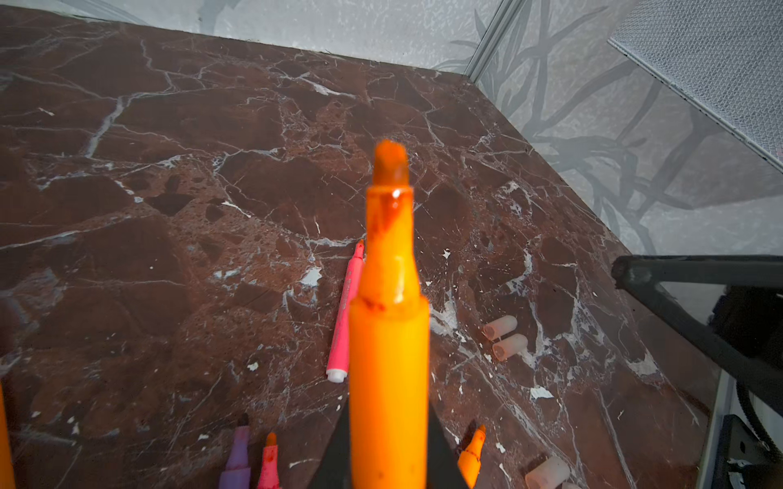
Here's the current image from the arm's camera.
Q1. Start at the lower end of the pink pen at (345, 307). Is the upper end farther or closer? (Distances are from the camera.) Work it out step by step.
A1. Ends: upper (358, 239); lower (330, 382)
Axis, lower to upper (right, down, forward): [0.09, -0.78, 0.62]
Result: Farther.

